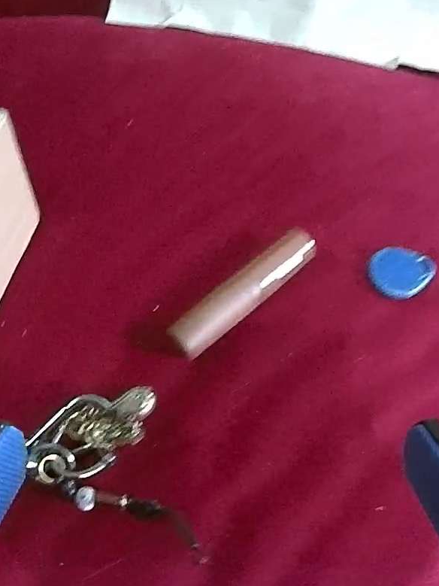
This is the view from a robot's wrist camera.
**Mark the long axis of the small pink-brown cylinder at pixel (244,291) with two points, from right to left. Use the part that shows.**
(310,235) and (179,346)

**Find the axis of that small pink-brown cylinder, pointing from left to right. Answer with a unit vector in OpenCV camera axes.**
x=0.73, y=-0.60, z=0.32

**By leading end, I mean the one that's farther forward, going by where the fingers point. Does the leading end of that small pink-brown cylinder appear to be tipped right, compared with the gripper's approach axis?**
yes

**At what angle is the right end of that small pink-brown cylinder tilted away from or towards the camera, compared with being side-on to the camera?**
22° away

